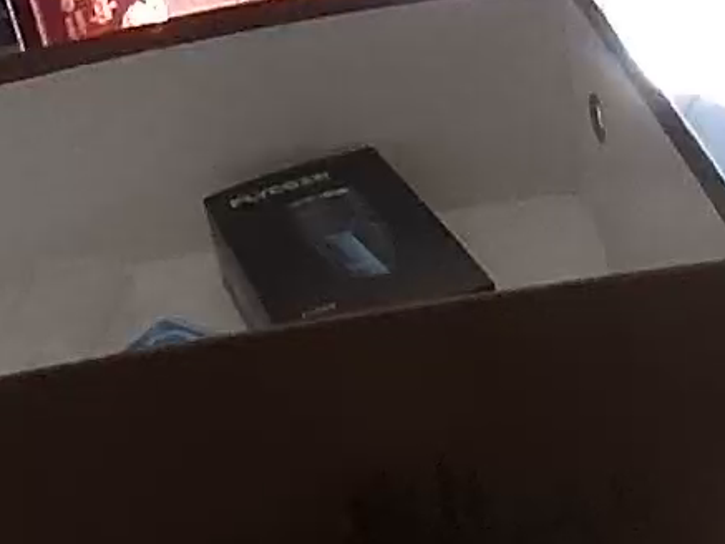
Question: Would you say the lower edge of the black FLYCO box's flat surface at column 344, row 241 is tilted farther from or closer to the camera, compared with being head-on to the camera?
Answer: closer

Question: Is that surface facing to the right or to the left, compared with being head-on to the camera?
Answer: left

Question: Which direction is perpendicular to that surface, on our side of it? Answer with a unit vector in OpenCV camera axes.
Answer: (-0.13, -0.83, -0.54)

